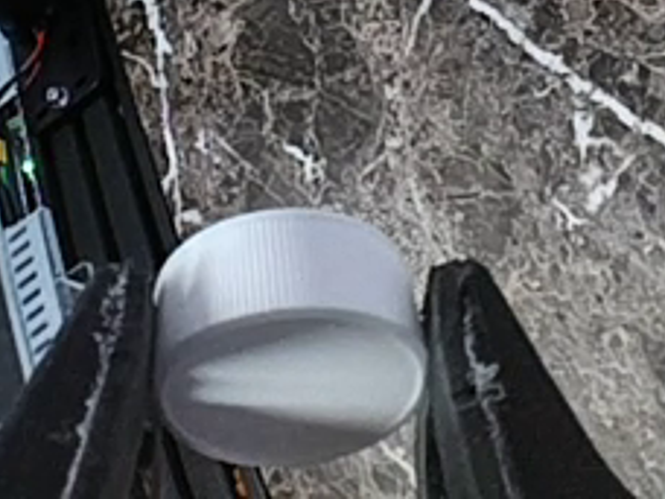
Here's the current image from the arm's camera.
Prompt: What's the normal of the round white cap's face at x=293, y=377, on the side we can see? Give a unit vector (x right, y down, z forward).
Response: x=0.09, y=0.66, z=-0.75

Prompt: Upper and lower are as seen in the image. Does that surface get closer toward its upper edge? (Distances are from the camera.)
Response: Yep.

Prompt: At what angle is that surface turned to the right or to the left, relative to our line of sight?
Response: 5° to the right.

